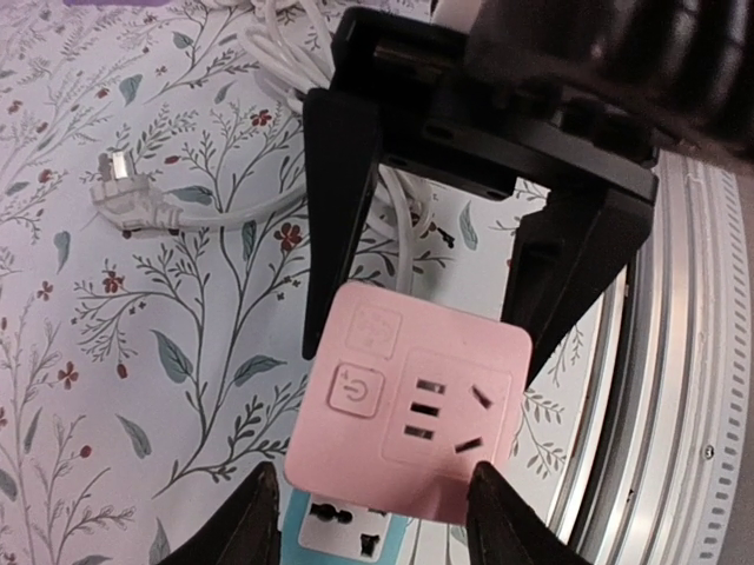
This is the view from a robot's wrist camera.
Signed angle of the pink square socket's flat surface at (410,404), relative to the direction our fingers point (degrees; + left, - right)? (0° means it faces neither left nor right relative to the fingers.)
-7
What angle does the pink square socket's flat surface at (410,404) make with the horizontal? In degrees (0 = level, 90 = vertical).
2°
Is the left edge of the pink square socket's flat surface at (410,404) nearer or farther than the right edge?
Nearer
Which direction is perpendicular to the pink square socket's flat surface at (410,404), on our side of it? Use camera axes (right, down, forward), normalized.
[0.10, -0.29, -0.95]
